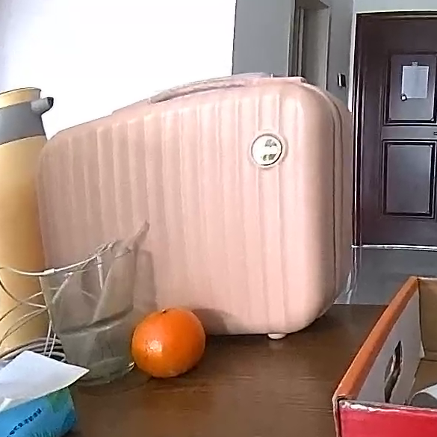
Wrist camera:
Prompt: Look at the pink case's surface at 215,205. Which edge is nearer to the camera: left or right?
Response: The right edge.

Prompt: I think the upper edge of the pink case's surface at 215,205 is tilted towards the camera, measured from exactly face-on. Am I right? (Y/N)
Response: Y

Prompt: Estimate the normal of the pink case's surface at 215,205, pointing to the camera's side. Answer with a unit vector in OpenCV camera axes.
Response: x=-0.38, y=0.16, z=-0.91

